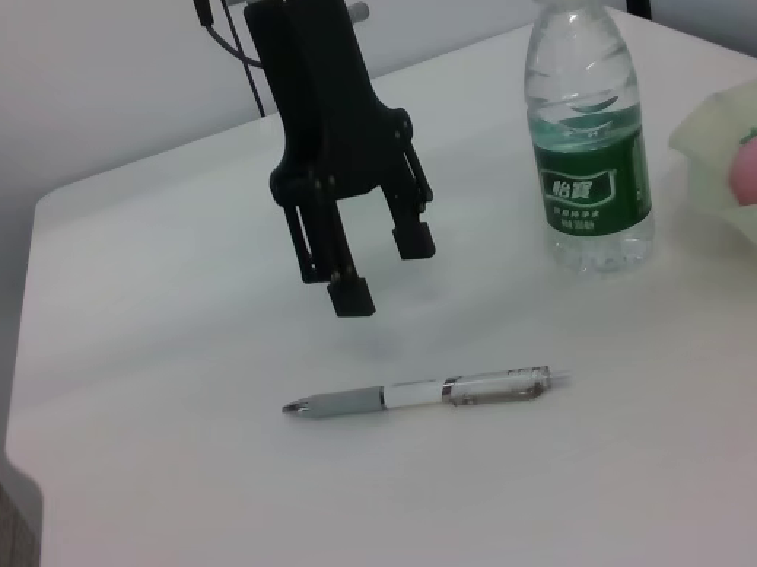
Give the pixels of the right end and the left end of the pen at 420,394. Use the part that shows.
560,381 and 283,408
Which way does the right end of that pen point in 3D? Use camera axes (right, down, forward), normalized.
[0.97, -0.13, -0.23]
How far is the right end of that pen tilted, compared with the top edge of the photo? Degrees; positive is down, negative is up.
-6
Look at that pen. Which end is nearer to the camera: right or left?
Right
